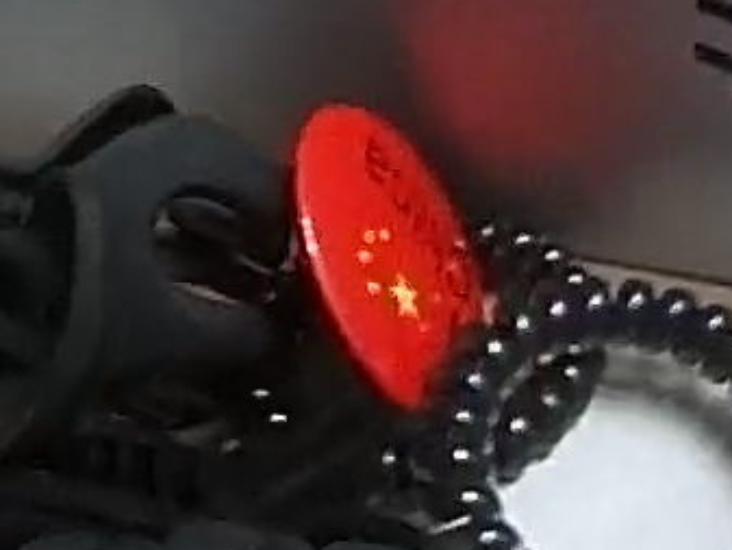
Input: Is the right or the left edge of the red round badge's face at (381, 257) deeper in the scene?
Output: the right edge
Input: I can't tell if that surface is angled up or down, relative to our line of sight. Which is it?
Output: up
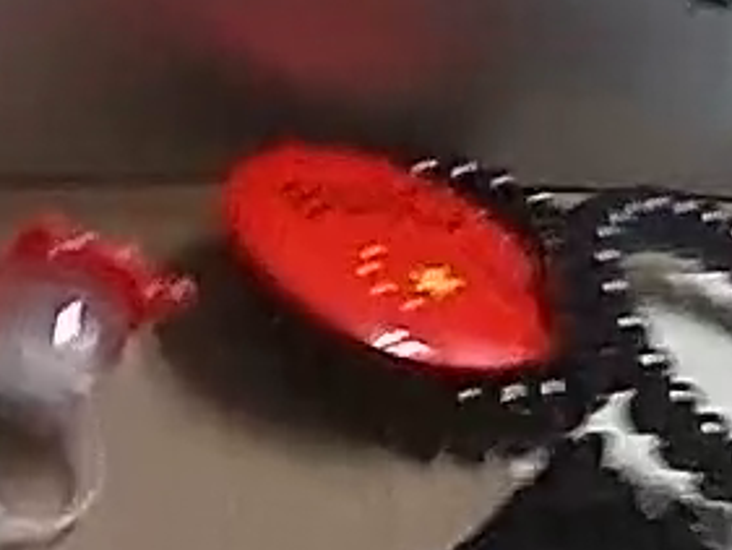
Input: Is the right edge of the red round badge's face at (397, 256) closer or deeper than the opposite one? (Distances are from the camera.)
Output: deeper
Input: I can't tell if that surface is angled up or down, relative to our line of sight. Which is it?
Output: up
